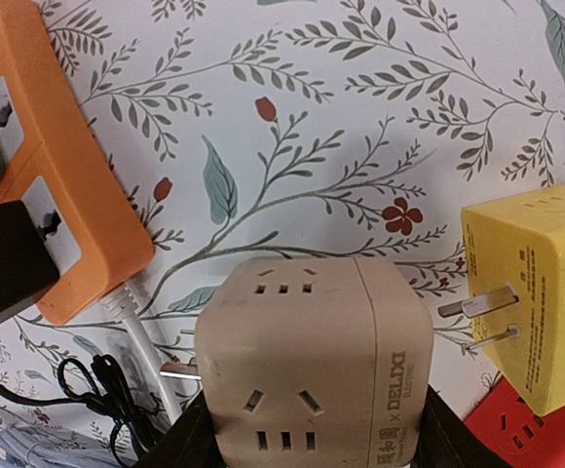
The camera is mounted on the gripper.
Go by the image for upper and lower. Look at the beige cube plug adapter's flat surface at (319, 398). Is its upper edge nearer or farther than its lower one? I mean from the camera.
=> nearer
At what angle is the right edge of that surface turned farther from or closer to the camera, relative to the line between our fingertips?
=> 1° closer to the camera
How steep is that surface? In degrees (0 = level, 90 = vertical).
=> 2°
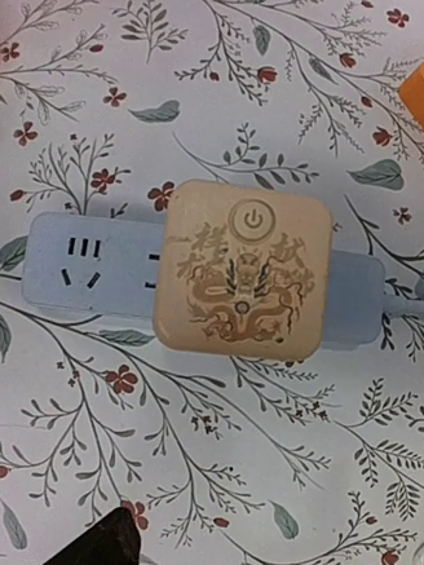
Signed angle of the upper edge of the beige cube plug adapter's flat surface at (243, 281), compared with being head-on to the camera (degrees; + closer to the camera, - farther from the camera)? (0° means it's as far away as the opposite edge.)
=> -4
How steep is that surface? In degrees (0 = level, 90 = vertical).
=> 1°
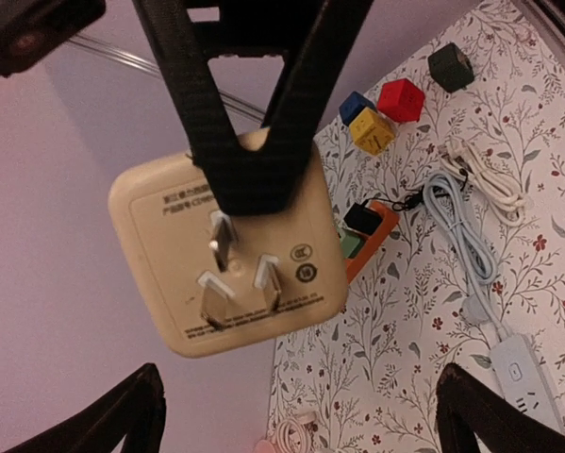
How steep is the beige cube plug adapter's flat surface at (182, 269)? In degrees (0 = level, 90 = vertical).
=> 76°
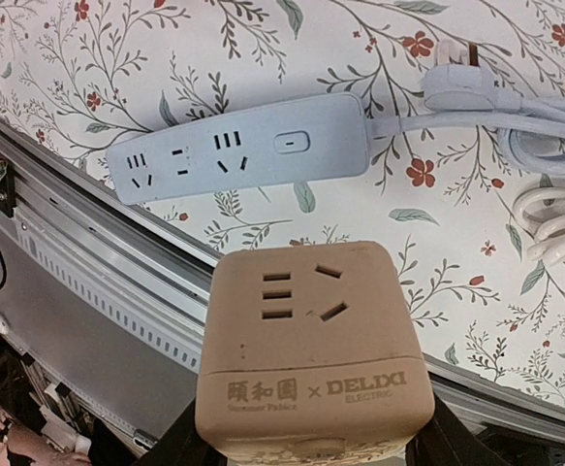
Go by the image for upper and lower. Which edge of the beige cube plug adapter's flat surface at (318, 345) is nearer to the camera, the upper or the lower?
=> the lower edge
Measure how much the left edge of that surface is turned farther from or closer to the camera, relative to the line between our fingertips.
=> 0°
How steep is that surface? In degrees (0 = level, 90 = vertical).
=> 76°
